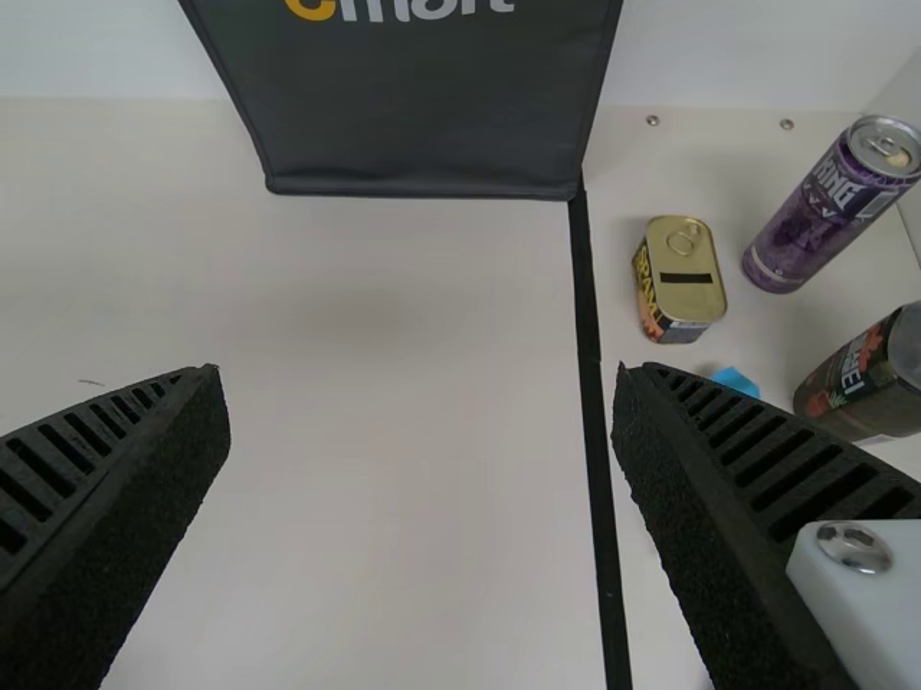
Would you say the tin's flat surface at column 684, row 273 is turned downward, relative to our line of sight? Nope
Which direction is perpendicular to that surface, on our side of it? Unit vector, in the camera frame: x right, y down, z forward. [0.01, -0.42, -0.91]
